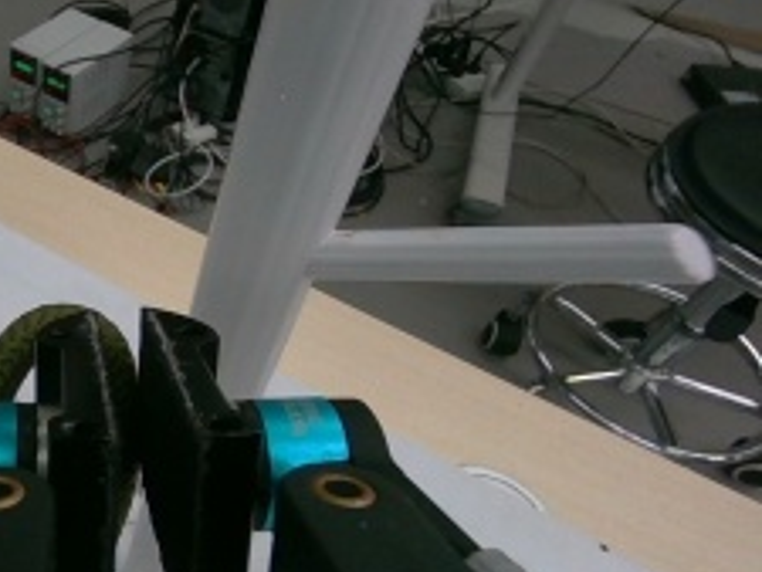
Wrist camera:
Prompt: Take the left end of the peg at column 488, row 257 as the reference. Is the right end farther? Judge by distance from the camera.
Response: no

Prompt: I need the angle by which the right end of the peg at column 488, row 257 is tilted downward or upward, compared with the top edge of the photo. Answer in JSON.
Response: {"direction": "up", "degrees": 1}

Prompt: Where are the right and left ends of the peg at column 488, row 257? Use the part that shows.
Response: column 717, row 252 and column 310, row 260

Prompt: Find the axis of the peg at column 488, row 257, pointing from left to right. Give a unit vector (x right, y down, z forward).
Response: x=0.89, y=0.03, z=-0.45

